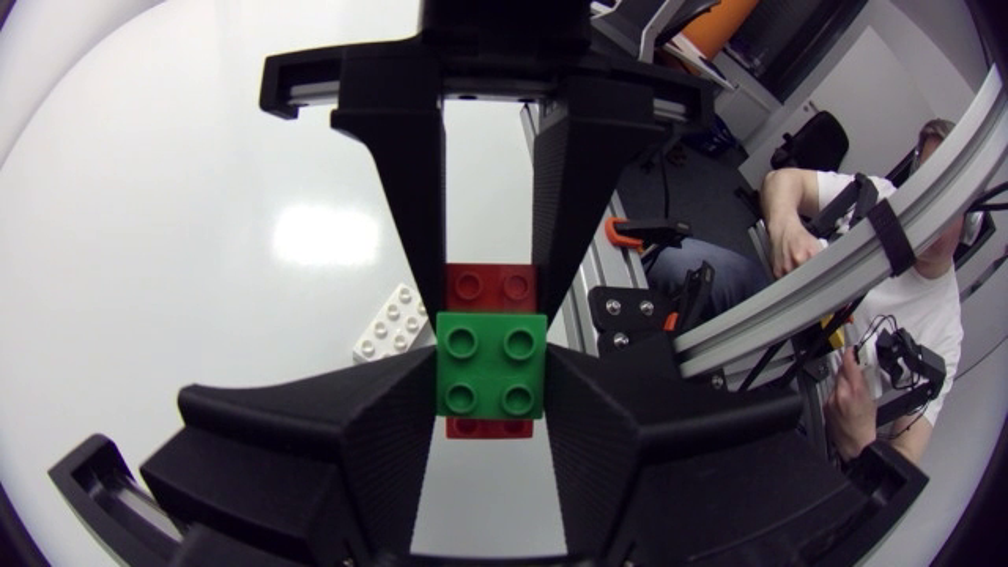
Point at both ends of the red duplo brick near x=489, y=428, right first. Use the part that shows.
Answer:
x=533, y=428 and x=446, y=427
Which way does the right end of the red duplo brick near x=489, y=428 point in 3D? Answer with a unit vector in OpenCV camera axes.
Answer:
[1.00, -0.04, -0.08]
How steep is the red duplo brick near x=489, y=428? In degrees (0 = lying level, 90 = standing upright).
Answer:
27 deg.
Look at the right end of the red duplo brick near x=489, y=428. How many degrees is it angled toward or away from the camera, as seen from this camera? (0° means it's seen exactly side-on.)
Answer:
Toward by 7 deg.
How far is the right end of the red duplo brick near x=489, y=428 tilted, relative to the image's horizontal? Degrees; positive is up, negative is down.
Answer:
-1
